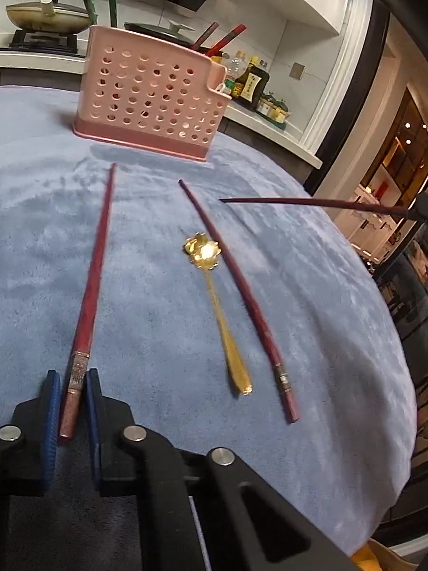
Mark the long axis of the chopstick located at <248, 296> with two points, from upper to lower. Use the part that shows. <179, 180> and <294, 422>
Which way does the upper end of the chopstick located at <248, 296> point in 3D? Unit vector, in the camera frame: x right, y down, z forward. [-0.37, -0.78, 0.50]
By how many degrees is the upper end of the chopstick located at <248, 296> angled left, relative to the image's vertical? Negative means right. 25
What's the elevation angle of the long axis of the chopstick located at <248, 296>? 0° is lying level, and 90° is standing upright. 1°
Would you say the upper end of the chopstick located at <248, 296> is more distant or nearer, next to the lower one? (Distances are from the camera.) More distant
